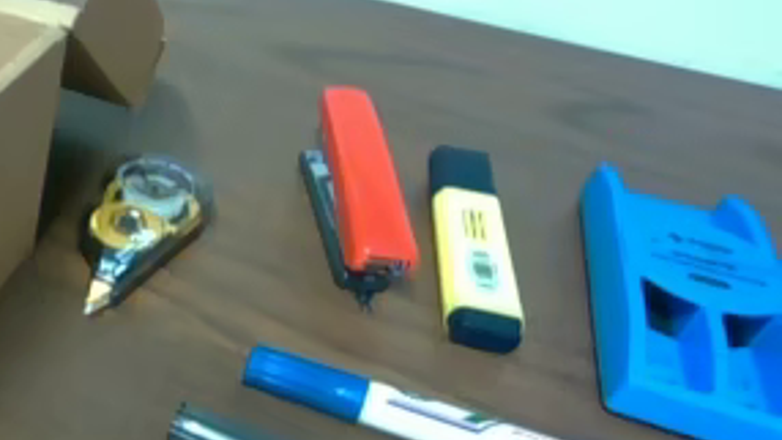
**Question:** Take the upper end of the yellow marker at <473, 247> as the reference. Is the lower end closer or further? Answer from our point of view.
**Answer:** Closer.

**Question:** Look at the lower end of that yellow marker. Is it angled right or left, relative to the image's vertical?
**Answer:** Right.

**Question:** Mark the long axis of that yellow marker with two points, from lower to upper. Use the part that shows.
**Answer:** <490, 352> and <455, 144>

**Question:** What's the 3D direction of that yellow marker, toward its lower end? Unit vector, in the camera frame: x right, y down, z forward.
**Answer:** (0.05, 0.63, -0.78)

